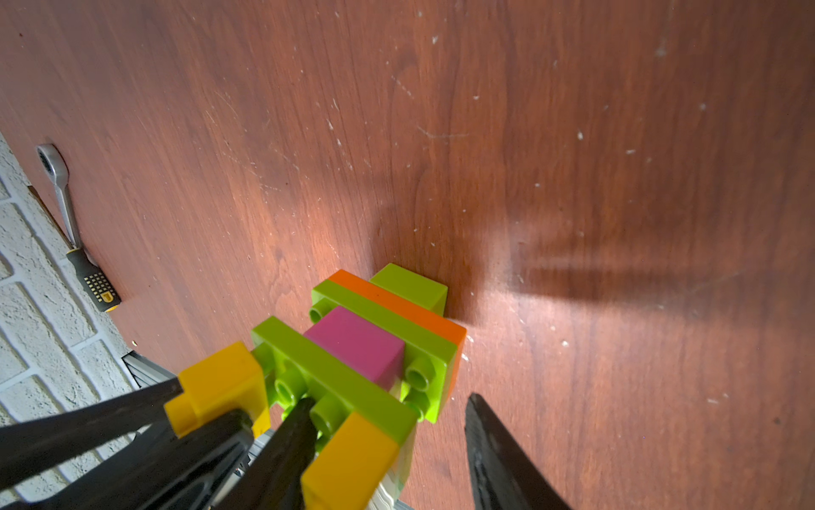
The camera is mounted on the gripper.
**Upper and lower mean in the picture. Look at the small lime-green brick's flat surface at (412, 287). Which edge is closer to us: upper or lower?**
lower

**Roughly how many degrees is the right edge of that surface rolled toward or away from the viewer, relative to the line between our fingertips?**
0 degrees

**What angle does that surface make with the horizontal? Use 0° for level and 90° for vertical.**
77 degrees

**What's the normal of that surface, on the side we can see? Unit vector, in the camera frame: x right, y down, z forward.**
(0.03, -0.73, -0.68)

